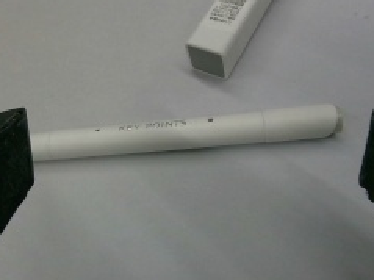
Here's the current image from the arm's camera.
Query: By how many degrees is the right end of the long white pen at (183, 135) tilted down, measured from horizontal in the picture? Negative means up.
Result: -5
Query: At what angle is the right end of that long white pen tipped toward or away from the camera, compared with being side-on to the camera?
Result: Toward by 11°.
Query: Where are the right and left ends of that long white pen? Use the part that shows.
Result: (341, 121) and (30, 149)
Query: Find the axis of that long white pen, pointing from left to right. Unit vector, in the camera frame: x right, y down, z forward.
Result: [0.98, -0.09, -0.15]
